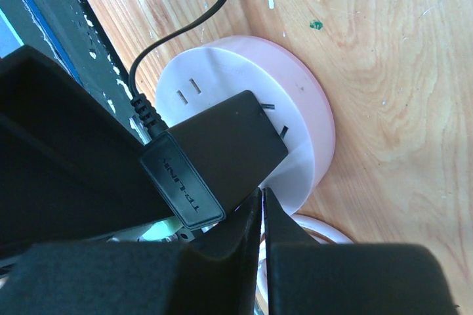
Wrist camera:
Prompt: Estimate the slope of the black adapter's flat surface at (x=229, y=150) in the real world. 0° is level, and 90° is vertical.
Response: 88°

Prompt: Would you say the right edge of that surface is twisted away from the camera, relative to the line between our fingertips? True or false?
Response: true

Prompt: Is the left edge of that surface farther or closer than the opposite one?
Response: closer

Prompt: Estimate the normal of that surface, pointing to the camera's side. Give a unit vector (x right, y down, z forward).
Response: [0.58, -0.33, -0.74]

